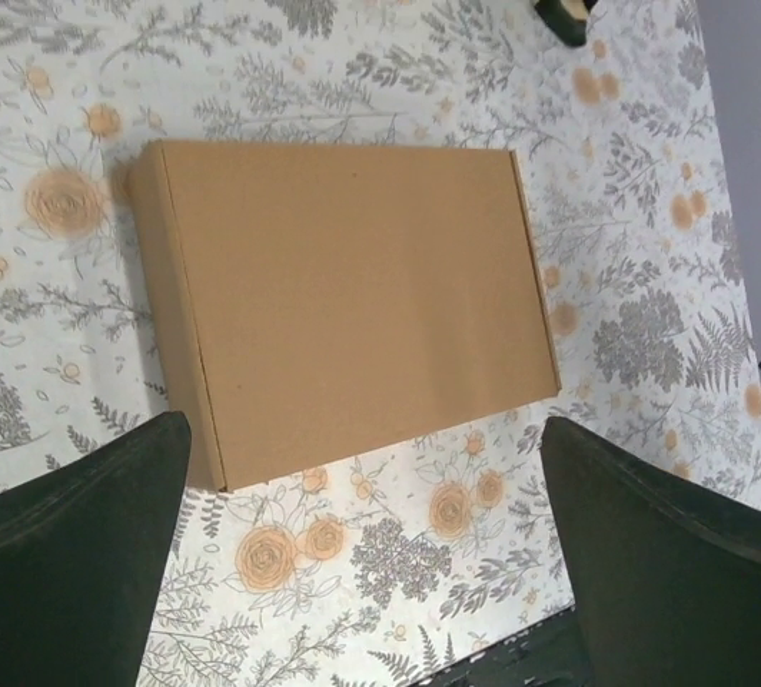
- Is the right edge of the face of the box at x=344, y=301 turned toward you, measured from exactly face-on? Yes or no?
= no
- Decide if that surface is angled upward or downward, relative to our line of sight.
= upward
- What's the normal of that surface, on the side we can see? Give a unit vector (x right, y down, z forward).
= (0.53, -0.11, -0.84)
